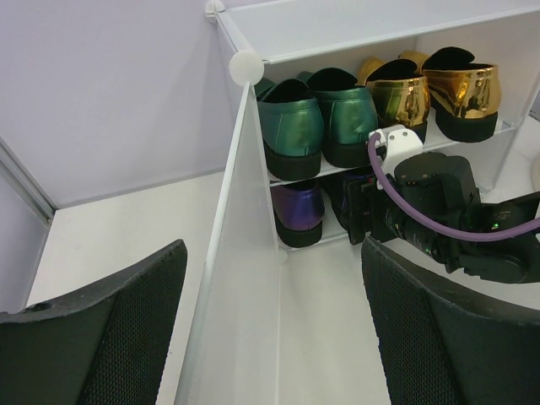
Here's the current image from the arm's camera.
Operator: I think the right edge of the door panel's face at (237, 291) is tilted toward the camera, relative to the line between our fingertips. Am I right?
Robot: no
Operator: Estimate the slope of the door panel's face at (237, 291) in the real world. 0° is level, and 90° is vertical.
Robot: 90 degrees
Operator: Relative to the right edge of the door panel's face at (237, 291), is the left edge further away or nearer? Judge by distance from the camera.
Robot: nearer
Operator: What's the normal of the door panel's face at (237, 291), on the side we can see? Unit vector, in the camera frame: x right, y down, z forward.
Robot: (0.99, -0.06, -0.10)
